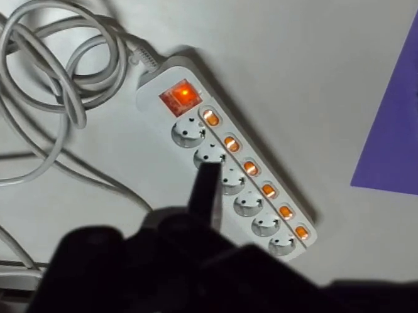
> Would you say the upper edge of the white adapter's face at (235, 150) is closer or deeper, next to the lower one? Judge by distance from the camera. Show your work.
Normal (right, down, forward): (0.09, 0.47, -0.88)
Result: closer
